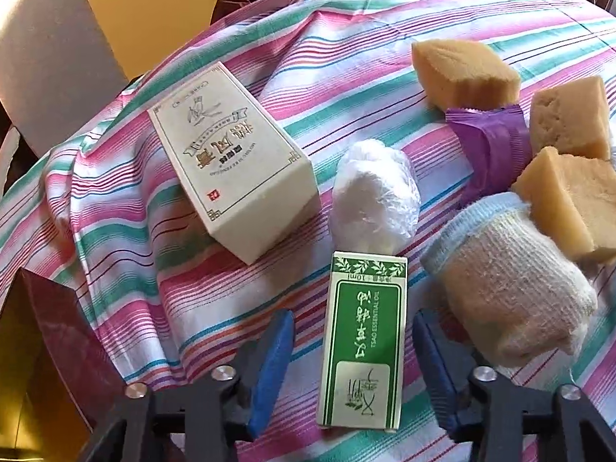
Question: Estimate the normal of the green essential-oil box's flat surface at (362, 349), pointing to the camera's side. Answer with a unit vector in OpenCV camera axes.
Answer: (-0.11, -0.44, -0.89)

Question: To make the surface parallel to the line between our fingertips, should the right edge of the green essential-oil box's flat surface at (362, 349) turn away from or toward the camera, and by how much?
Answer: 0 degrees

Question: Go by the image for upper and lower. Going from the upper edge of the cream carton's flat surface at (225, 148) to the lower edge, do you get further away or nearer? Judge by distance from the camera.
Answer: nearer

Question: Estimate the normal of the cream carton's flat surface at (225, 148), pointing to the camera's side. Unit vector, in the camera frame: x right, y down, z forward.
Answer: (-0.14, -0.32, -0.94)

